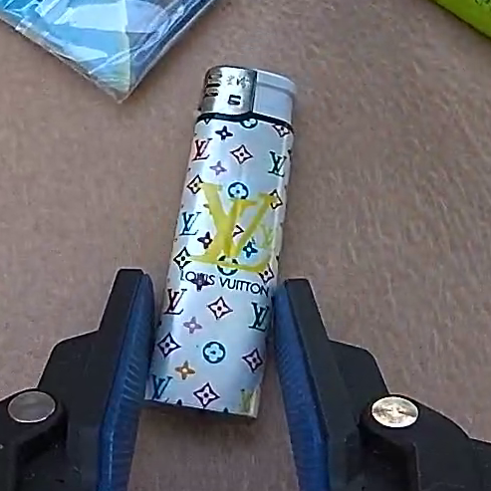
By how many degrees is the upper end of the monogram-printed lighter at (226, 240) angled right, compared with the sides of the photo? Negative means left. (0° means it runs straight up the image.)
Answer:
11
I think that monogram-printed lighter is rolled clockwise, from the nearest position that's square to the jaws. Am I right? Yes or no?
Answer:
yes
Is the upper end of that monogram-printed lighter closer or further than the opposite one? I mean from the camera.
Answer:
further
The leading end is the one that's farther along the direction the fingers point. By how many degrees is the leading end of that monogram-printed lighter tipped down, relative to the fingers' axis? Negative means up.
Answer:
-46
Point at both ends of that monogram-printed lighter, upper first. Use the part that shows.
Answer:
(258, 69) and (193, 411)
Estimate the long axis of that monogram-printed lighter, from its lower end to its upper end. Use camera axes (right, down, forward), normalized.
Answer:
(0.16, -0.93, 0.32)
